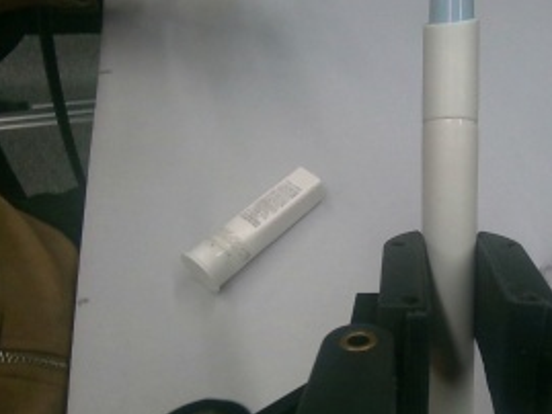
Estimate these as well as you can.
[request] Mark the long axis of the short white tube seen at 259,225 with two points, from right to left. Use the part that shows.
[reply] 317,178 and 197,277
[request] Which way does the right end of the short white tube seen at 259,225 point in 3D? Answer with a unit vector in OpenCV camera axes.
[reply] x=0.69, y=-0.58, z=0.44
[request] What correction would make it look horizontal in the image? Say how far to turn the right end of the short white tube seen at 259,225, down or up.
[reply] turn it 40° down
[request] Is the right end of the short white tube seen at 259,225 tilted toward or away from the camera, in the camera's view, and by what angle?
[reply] 24° away
